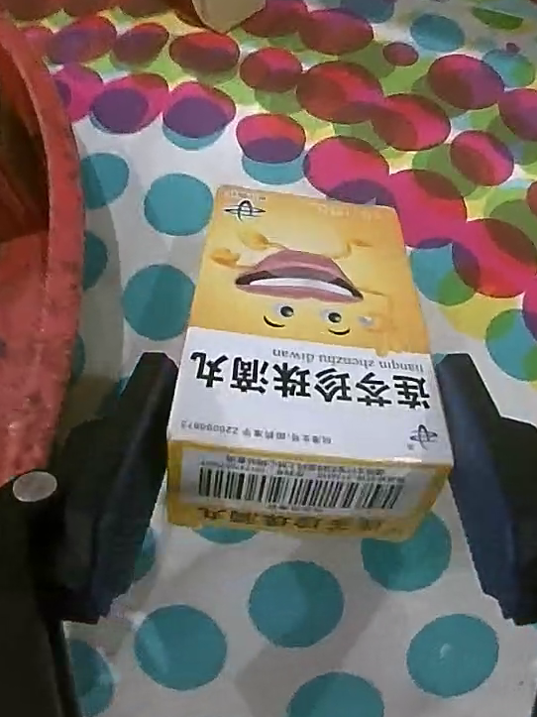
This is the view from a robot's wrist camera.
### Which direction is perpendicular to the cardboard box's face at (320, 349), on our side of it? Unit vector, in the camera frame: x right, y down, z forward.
[0.10, -0.69, -0.71]

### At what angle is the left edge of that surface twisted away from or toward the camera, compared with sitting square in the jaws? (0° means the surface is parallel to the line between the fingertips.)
7 deg toward the camera

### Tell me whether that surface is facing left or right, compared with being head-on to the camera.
right

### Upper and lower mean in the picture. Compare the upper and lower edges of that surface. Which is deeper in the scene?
the upper edge

